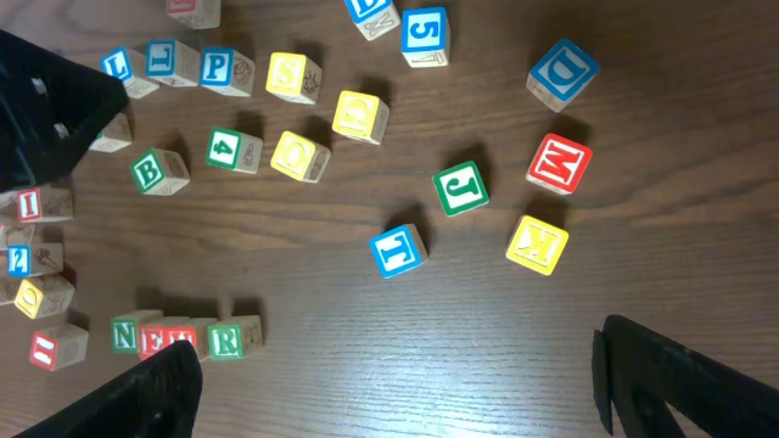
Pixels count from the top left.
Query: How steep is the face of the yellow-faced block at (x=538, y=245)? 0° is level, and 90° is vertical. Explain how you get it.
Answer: Normal (right, down, forward): x=-0.29, y=0.02, z=-0.96
Up: x=-0.26, y=0.01, z=-0.96
Result: 2 degrees
